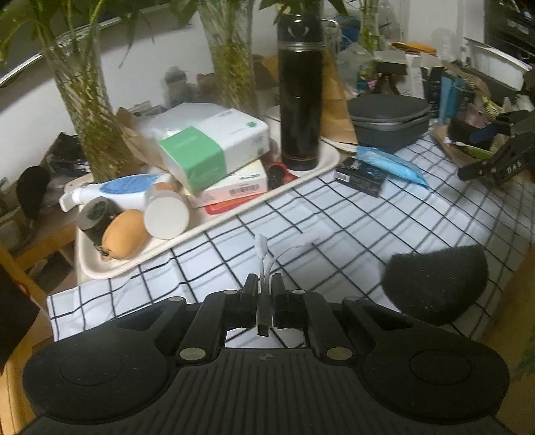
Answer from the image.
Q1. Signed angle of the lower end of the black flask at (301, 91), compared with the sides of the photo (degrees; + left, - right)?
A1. 1

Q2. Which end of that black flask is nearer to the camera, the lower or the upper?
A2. upper

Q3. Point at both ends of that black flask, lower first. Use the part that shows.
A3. (299, 170) and (301, 13)

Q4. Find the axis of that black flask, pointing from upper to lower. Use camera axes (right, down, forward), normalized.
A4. (0.04, 0.74, 0.67)

